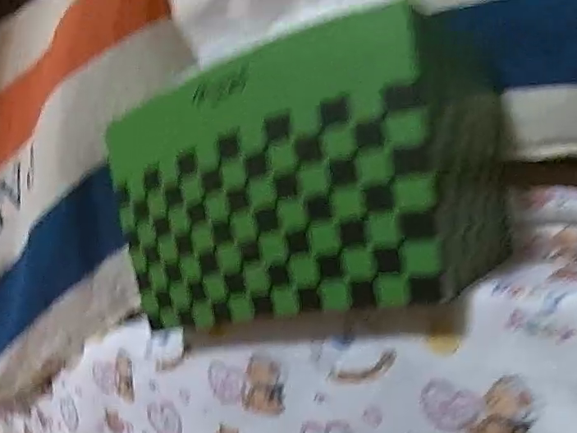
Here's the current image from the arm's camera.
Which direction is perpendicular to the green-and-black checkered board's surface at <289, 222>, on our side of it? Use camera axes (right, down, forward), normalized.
[-0.55, 0.13, -0.82]
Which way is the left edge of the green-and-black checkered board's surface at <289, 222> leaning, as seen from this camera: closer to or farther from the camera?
farther
